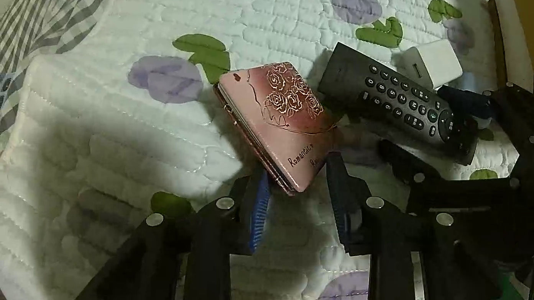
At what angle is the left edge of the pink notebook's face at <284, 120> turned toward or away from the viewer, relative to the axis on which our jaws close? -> 33 deg toward the viewer
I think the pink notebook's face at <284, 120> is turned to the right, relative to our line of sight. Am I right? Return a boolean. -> true
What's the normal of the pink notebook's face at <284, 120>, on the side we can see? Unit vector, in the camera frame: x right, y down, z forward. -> [0.46, -0.33, -0.83]
